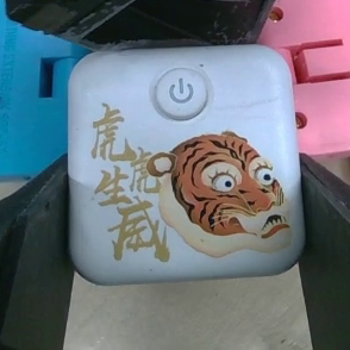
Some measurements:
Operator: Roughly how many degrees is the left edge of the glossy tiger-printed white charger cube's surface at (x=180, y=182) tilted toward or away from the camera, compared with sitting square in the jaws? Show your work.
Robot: Normal (right, down, forward): x=0.01, y=-0.01, z=-1.00
Line between the fingertips: x=1.00, y=0.00, z=-0.04
Result: toward the camera by 3 degrees
